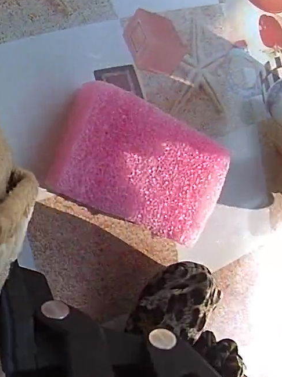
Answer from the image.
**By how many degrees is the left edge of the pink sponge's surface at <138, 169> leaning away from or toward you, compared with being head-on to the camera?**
Toward by 27°.

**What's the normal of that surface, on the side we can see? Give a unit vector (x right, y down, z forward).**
[0.46, 0.15, -0.87]

